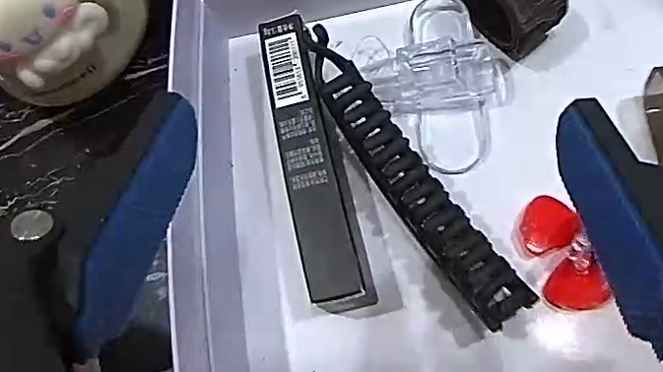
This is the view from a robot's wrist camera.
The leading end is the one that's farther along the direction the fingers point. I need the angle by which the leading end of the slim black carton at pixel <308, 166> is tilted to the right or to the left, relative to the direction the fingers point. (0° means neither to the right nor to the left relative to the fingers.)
17° left

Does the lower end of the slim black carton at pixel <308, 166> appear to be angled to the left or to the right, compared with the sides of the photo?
right

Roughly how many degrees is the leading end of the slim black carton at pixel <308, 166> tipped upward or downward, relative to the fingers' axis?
31° up

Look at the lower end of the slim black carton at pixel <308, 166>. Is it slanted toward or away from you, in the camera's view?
toward

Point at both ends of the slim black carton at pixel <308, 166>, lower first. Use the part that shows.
<347, 311> and <275, 18>

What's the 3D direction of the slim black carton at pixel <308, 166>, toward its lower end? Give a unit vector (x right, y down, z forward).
(0.23, 0.91, -0.35)

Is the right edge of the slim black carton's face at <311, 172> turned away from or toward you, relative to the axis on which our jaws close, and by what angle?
10° toward

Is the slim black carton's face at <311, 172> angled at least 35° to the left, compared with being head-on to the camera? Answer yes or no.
no

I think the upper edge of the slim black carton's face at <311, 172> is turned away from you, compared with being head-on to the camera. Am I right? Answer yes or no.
yes

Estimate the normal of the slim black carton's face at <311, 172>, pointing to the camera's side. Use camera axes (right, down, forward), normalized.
(-0.22, -0.30, -0.93)

